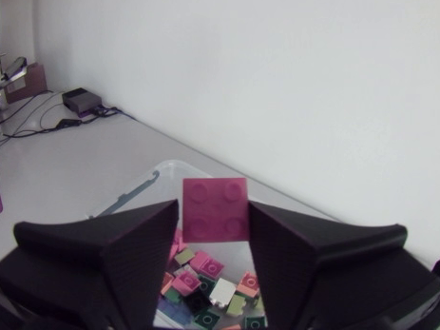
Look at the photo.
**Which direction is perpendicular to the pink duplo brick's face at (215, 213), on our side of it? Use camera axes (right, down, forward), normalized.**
x=0.03, y=-0.17, z=-0.99

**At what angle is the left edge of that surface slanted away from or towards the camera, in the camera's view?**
0 degrees

